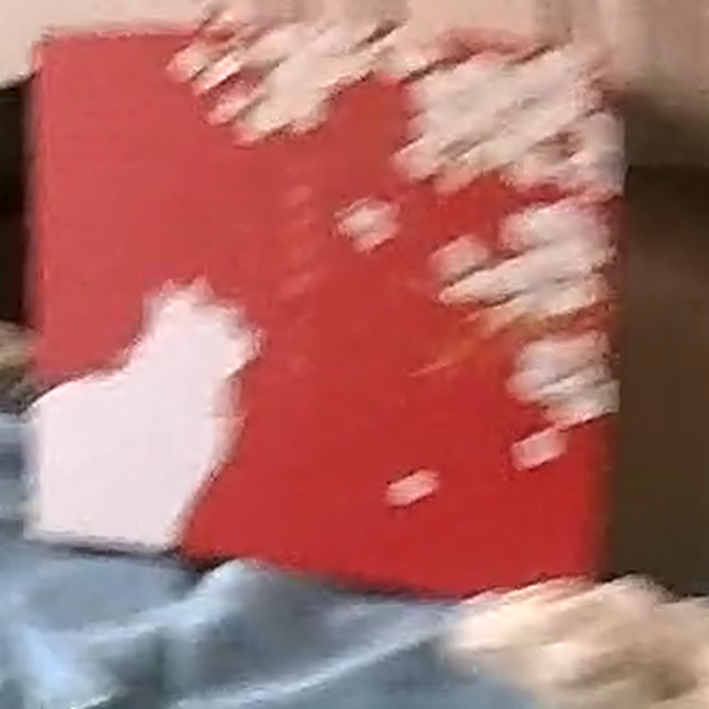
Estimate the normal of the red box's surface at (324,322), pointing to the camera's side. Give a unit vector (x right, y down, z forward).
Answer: x=-0.21, y=-0.09, z=-0.97
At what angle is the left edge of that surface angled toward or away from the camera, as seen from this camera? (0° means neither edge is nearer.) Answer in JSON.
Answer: {"direction": "away", "degrees": 13}
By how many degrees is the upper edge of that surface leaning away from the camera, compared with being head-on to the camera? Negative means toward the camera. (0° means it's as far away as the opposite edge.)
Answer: 7
